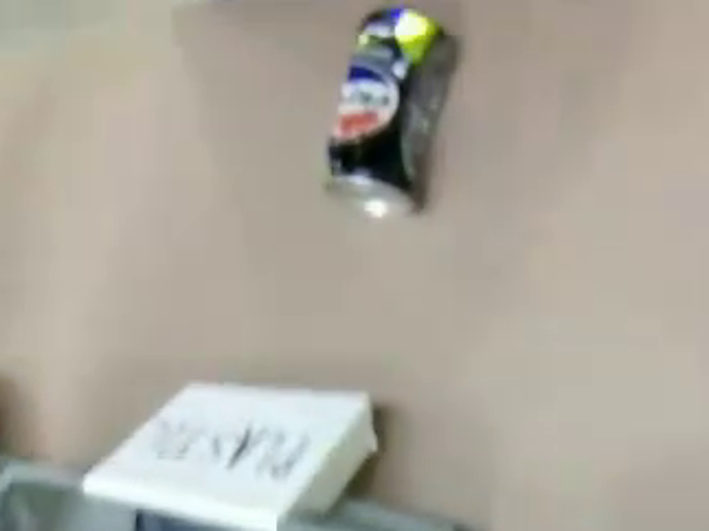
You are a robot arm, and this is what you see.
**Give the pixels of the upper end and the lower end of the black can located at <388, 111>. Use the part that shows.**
<415, 10> and <362, 213>

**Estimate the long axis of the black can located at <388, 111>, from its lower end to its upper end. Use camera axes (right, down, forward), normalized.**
[0.23, -0.96, 0.18]

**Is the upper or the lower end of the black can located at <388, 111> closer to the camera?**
the lower end

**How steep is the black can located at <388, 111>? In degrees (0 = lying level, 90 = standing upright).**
1°

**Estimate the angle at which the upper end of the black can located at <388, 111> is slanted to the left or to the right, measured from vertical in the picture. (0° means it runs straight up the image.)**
15° to the right

